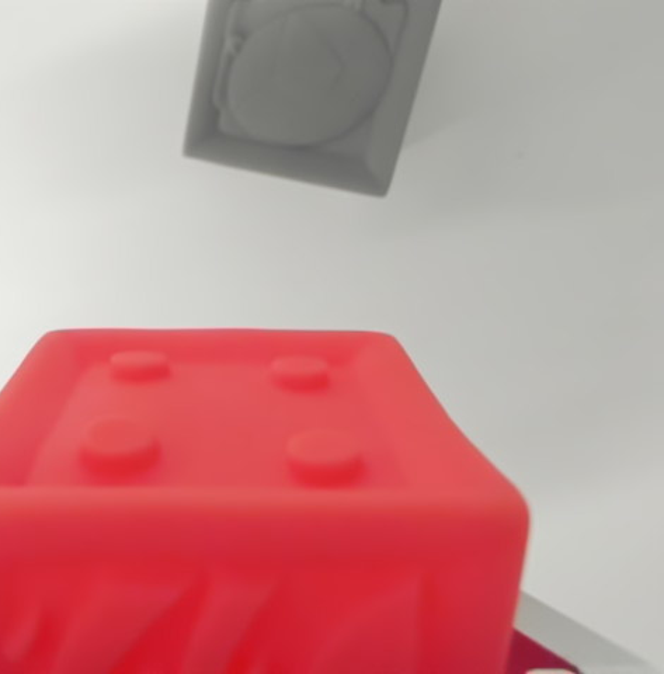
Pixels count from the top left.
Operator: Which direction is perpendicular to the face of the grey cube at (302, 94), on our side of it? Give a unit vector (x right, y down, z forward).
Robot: (0.10, 0.30, -0.95)
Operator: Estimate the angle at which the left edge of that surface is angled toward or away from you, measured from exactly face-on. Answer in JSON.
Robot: {"direction": "toward", "degrees": 3}
